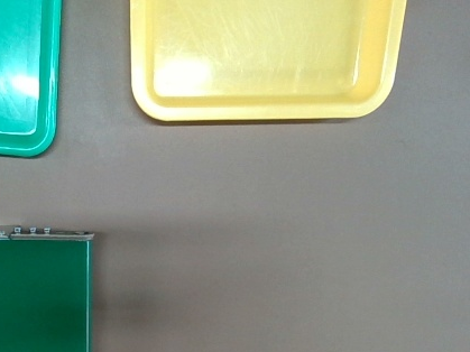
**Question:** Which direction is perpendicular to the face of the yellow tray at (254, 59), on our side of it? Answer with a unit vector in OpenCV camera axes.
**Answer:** (0.29, 0.06, -0.96)

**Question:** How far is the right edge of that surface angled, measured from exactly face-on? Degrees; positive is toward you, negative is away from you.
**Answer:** -18

